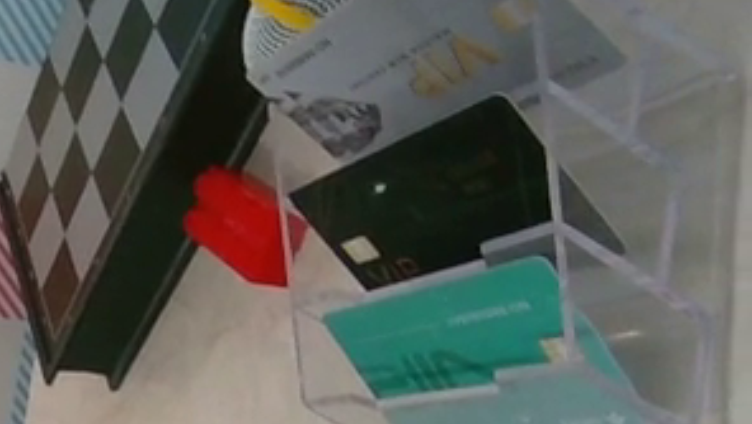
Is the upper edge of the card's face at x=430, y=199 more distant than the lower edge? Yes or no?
No
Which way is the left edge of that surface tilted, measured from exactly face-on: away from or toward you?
Away
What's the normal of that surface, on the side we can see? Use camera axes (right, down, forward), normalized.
[-0.50, 0.63, -0.60]
